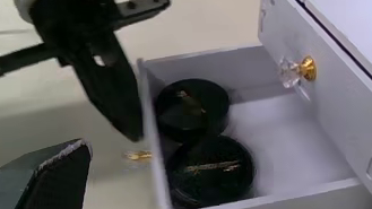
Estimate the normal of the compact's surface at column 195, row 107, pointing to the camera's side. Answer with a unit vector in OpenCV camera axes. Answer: x=-0.04, y=-0.70, z=-0.72
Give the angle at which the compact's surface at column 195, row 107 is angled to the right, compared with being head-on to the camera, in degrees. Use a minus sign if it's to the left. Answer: -2
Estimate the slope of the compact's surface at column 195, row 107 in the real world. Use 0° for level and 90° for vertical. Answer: 6°
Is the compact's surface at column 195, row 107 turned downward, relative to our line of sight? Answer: no
